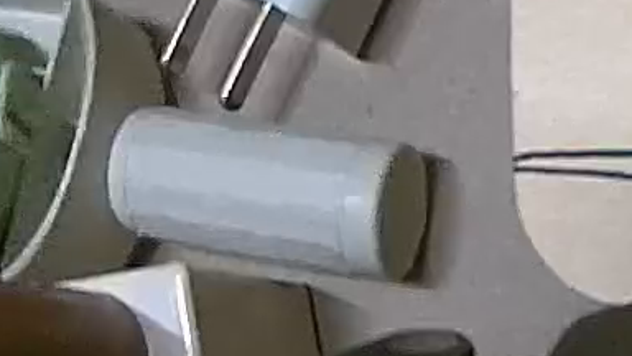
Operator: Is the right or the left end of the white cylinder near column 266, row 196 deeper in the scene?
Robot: Left
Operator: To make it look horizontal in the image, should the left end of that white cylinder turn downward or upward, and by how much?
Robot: Turn it down by 12 degrees
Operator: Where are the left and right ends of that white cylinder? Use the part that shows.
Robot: column 109, row 160 and column 425, row 228
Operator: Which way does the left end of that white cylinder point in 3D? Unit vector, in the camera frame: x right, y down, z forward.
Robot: [-0.88, -0.16, 0.44]
